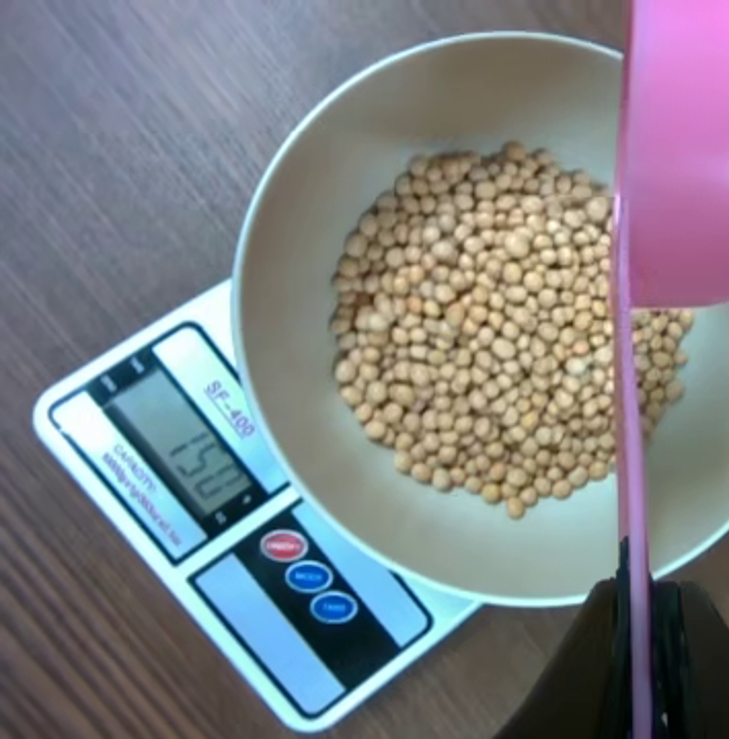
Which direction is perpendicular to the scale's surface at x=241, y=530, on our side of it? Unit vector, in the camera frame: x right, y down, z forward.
(-0.18, -0.03, -0.98)
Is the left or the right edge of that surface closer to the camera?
right
